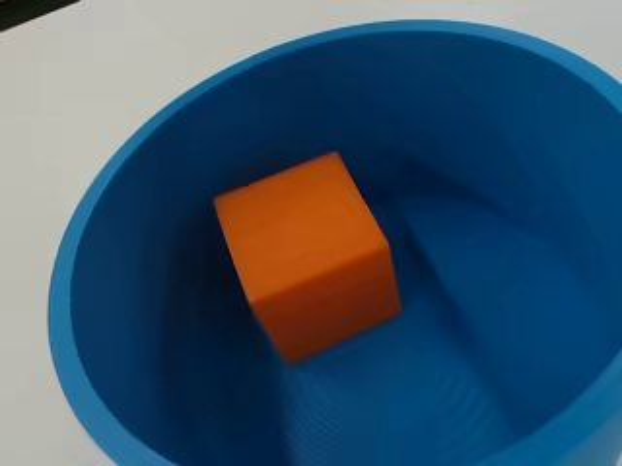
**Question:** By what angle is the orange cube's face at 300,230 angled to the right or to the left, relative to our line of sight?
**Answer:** Left by 14 degrees

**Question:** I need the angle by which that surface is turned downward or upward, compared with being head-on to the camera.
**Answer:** Up by 35 degrees

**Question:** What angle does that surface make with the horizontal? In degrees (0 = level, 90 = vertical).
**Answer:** 5 degrees

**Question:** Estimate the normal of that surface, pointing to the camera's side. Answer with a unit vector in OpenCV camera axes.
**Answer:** (-0.19, -0.56, -0.81)

